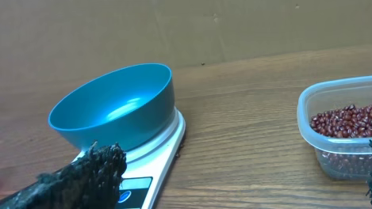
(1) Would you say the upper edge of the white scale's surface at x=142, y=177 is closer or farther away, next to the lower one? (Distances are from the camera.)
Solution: Farther away
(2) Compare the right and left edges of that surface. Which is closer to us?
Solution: The right edge
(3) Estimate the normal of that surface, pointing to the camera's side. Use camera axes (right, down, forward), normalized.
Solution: [-0.29, -0.77, -0.57]
